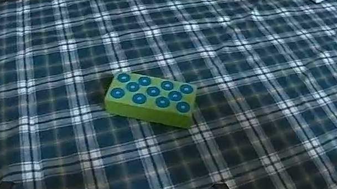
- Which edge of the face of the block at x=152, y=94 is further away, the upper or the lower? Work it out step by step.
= Normal (right, down, forward): [0.07, -0.68, -0.73]
Result: The upper edge.
